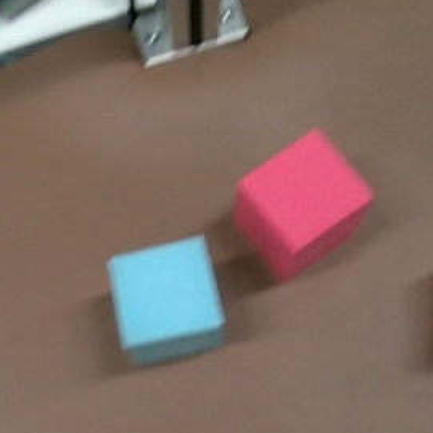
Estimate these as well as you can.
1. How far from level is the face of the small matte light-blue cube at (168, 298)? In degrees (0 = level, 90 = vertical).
1°.
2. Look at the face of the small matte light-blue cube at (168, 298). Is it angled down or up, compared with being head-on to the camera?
Up.
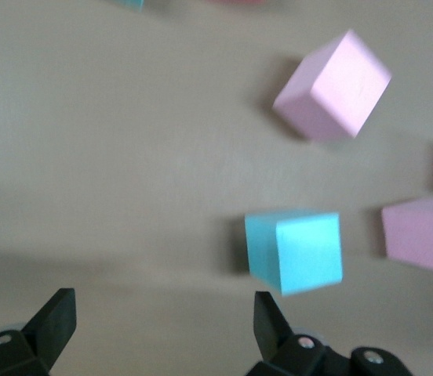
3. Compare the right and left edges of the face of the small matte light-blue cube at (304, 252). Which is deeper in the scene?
Right.
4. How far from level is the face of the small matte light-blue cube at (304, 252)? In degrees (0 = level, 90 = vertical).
1°.
